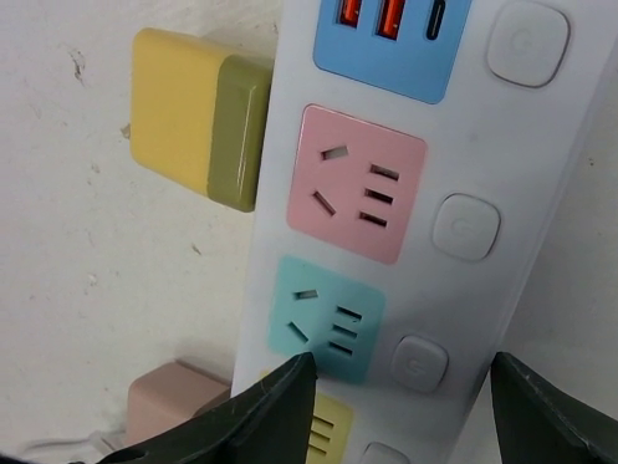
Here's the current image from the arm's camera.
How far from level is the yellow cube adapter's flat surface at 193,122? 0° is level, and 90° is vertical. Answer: 4°
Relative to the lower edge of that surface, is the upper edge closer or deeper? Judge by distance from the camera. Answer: Closer
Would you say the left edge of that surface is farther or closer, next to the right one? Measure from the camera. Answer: Farther
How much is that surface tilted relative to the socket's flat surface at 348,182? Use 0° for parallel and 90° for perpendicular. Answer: 4°
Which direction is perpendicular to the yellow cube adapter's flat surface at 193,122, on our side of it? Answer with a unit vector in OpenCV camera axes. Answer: (-0.50, 0.28, -0.82)
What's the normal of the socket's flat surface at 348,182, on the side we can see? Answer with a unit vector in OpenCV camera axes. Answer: (-0.45, 0.25, -0.86)
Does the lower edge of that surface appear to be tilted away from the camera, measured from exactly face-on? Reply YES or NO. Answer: YES
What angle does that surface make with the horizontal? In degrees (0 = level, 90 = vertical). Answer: 1°
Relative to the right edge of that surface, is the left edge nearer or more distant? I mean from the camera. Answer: More distant
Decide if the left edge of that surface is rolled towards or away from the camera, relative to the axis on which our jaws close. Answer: Away from the camera
